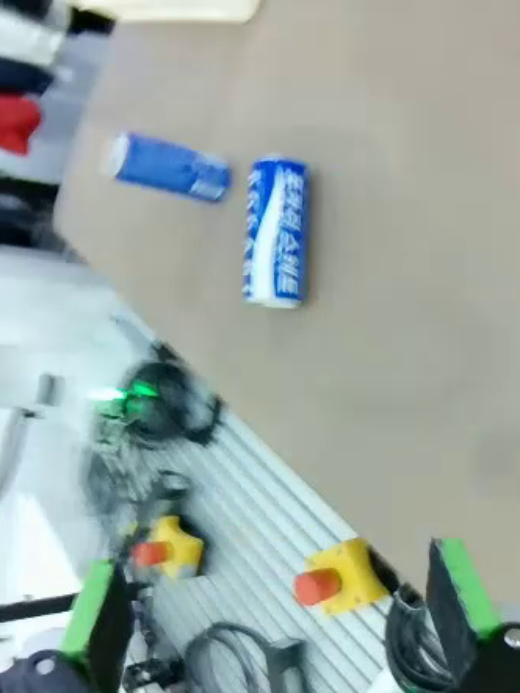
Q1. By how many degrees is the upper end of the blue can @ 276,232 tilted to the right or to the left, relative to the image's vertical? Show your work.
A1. Ends: upper 281,157; lower 273,306
Result: to the right by 3°

